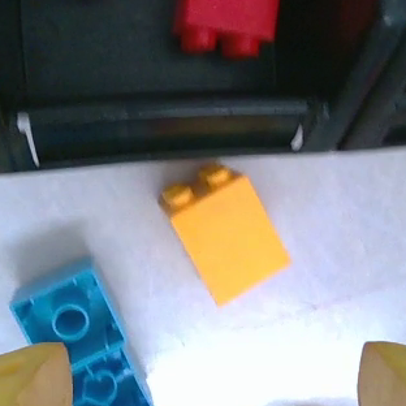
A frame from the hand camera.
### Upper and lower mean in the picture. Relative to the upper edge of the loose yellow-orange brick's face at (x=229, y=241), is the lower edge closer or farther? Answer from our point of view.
Farther.

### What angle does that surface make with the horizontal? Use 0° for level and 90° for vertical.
1 degree.

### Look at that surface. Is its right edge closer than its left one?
No.

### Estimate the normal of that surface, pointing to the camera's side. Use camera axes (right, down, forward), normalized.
(0.21, 0.16, -0.97)

